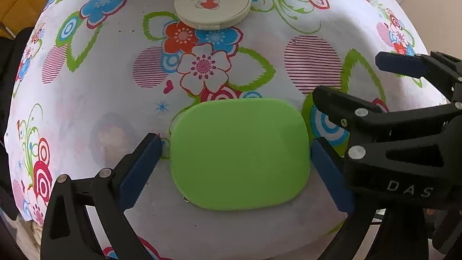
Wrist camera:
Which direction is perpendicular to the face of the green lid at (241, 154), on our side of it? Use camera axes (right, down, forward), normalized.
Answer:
x=0.02, y=-0.14, z=-0.99
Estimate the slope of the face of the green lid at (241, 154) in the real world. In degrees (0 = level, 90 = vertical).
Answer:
0 degrees.
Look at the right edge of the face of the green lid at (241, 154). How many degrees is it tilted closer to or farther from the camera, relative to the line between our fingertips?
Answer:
Farther from the camera by 1 degree.
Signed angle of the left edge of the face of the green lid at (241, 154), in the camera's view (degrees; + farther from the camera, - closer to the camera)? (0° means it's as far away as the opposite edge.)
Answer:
-4
